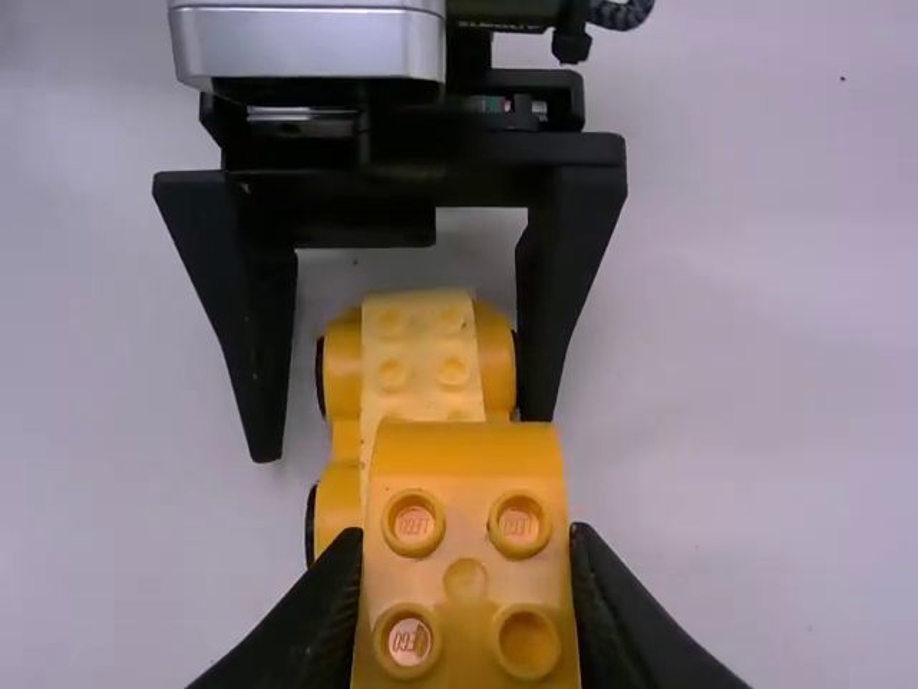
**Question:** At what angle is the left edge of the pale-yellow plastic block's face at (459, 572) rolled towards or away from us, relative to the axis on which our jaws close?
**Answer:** Towards by 2°.

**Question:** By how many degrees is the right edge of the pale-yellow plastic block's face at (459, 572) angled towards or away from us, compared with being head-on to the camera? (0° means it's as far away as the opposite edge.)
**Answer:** Away by 1°.

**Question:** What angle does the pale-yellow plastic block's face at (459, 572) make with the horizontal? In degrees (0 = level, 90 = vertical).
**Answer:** 4°.

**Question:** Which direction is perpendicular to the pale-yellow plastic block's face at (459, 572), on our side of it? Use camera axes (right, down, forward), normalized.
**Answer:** x=0.02, y=-0.50, z=-0.87

